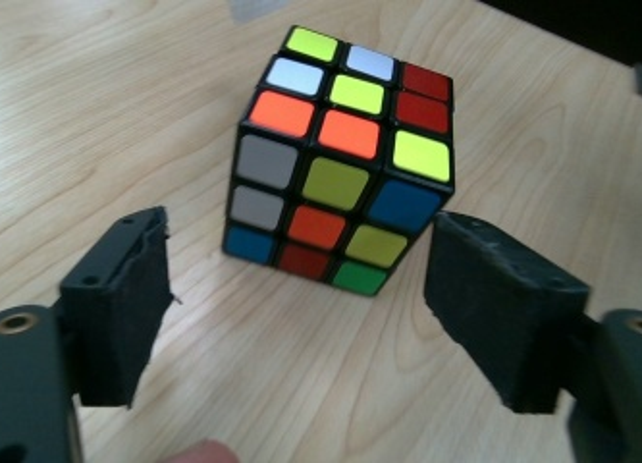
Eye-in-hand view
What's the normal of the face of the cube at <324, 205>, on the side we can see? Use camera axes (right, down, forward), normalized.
x=-0.15, y=0.70, z=-0.70

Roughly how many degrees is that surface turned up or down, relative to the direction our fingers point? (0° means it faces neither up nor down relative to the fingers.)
29 degrees down

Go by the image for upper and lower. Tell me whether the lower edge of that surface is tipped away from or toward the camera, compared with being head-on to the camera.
away from the camera

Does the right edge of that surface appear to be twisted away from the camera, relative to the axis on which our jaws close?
no

